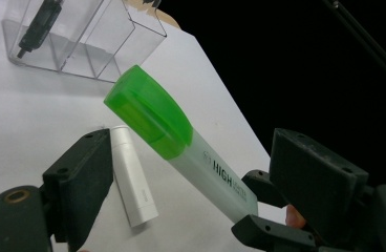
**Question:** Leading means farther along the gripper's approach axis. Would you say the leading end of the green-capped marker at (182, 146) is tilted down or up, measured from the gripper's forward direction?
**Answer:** Down

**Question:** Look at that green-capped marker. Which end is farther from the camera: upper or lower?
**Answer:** Lower

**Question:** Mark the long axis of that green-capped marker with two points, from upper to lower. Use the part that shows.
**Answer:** (117, 79) and (253, 218)

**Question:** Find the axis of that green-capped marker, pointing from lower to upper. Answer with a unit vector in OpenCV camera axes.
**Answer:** x=-0.52, y=-0.61, z=-0.60

